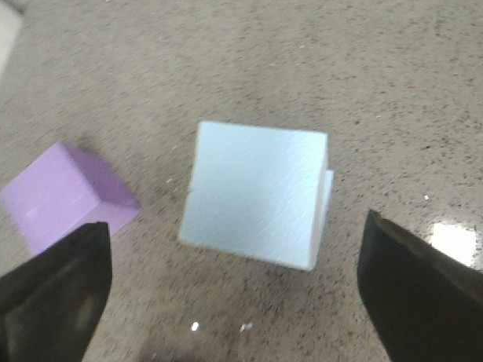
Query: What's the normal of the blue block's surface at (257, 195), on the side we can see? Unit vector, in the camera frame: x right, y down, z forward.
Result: x=-0.22, y=-0.17, z=-0.96
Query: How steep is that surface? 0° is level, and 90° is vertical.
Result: 1°.
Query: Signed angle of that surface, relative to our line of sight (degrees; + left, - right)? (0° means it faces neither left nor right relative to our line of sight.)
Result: 10
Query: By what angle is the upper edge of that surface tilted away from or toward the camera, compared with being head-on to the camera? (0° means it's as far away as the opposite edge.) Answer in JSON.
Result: {"direction": "away", "degrees": 8}
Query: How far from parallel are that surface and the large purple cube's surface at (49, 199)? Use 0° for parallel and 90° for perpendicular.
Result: 1°.
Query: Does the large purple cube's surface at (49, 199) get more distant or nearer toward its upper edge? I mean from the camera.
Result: More distant.
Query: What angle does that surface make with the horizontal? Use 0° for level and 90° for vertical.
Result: 1°.
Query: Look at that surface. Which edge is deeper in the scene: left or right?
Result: The left edge.
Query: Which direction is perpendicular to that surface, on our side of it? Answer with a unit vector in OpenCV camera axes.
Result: x=-0.20, y=-0.16, z=-0.97
